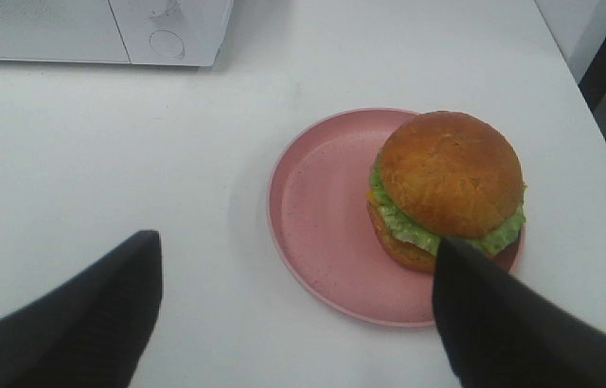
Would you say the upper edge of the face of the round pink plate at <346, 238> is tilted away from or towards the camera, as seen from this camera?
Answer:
away
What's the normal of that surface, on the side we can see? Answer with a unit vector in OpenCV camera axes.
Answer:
[-0.02, -0.58, -0.82]
